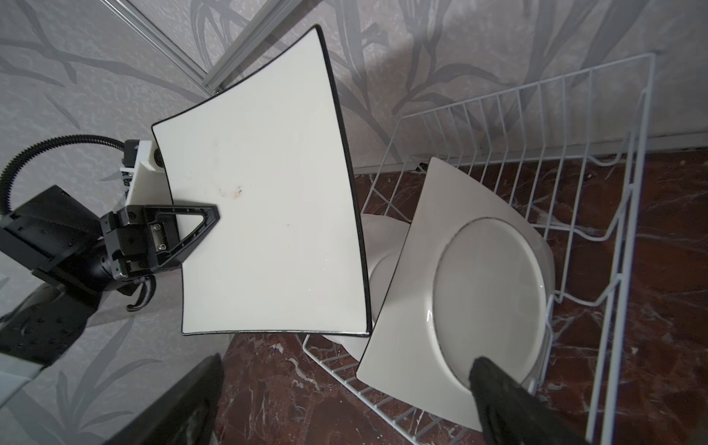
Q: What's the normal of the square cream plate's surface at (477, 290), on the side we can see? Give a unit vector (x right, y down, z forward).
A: [0.41, -0.12, -0.91]
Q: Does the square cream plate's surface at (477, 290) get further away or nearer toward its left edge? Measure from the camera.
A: Nearer
